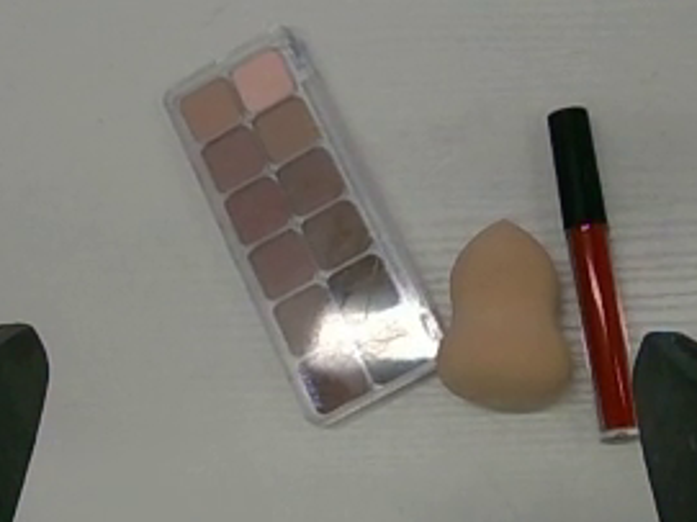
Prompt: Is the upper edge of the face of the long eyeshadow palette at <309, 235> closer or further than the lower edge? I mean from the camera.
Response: further

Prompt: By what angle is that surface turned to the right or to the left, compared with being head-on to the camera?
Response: 18° to the left

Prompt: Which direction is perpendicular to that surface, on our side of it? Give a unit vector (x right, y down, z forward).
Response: [-0.27, -0.17, -0.95]

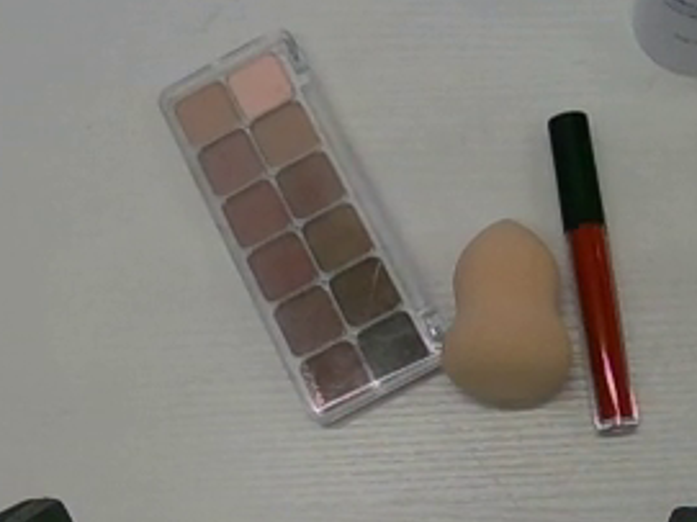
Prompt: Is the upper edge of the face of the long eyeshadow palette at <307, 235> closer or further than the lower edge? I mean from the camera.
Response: further

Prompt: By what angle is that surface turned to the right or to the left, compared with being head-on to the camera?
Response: 15° to the left

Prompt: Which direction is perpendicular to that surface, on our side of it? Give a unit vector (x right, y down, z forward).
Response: [-0.20, -0.28, -0.94]

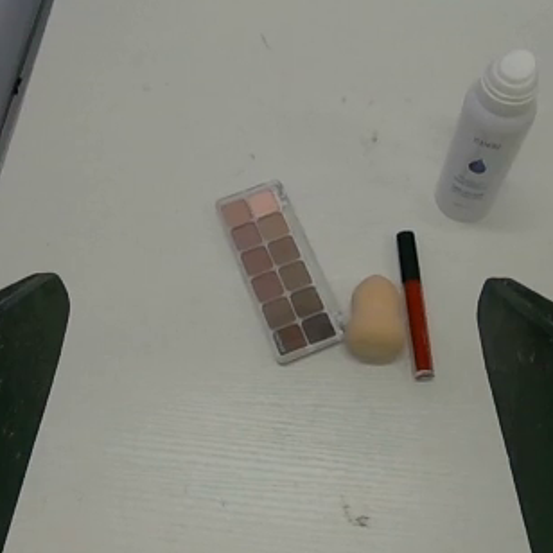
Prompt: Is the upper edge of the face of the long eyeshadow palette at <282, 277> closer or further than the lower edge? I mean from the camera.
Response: further

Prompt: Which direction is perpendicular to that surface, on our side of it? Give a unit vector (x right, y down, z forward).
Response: [-0.05, -0.38, -0.92]

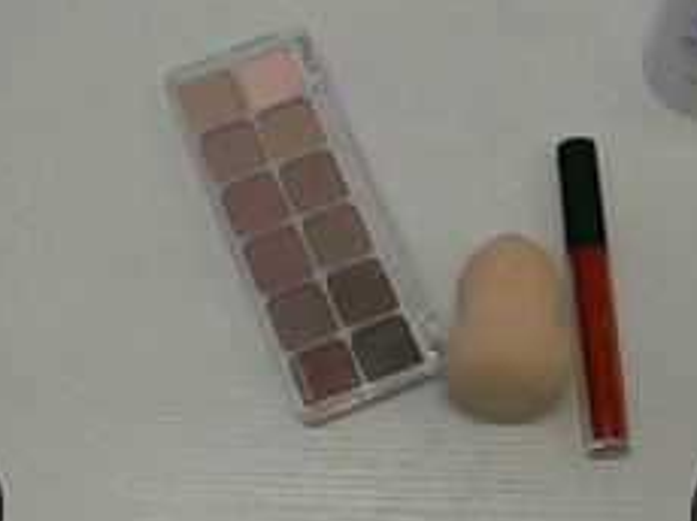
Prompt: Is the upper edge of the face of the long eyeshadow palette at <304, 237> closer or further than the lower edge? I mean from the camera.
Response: further

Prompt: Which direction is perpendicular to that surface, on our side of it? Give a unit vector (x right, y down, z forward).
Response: [-0.07, -0.35, -0.94]

